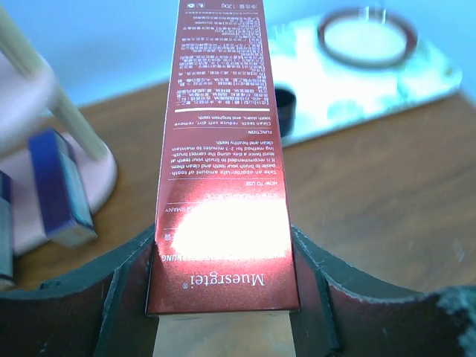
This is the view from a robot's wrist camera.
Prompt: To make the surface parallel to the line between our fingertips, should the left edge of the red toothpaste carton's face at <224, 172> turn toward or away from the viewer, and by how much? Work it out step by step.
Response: Normal (right, down, forward): [0.04, -0.45, -0.89]
Line between the fingertips: [1.00, 0.00, 0.00]
Result: Turn it 2° away from the viewer.

